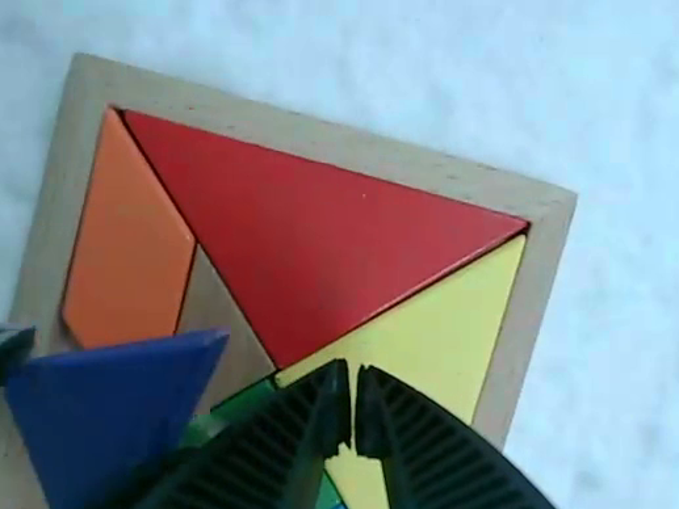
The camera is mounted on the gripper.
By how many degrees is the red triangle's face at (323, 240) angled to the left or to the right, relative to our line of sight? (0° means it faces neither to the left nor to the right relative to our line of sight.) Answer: 3° left
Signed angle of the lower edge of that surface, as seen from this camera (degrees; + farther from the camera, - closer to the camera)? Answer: -5
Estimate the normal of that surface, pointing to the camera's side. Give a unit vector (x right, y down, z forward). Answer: x=-0.03, y=-0.06, z=-1.00
